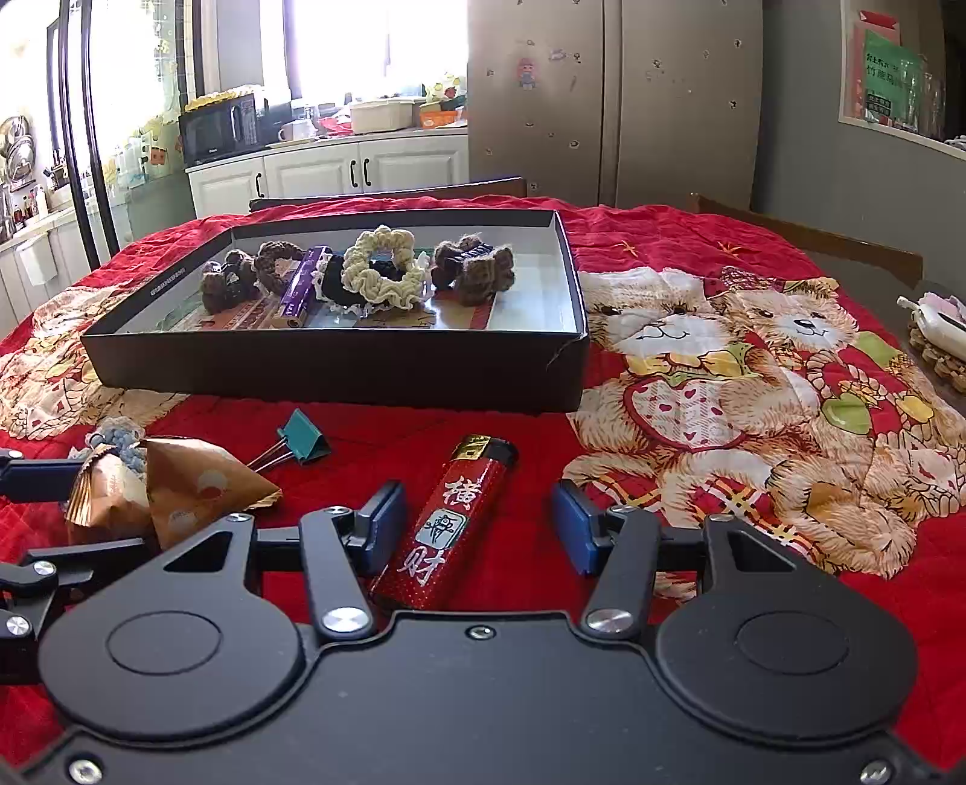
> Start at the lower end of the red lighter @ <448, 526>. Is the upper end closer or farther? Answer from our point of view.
Farther
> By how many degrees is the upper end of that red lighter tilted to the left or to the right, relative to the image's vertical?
Right by 28 deg
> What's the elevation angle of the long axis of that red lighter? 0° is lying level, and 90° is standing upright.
0 deg
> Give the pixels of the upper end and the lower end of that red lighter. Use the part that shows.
<496, 435> and <399, 615>
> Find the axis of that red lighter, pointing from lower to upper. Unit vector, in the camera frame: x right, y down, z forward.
(0.35, -0.58, 0.73)
